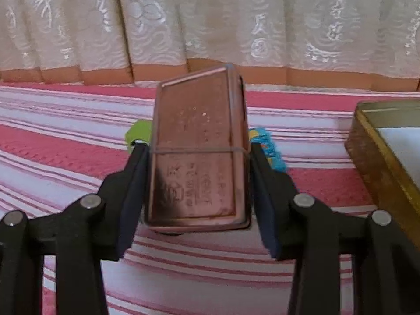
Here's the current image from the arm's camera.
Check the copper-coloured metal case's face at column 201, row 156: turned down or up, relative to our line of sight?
up
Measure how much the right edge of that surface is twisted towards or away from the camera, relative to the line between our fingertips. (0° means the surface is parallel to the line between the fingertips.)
19 degrees towards
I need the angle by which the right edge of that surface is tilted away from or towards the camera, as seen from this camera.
19 degrees towards
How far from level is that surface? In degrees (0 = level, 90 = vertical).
35 degrees
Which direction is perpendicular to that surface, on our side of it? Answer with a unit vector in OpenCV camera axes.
(-0.27, -0.31, -0.91)
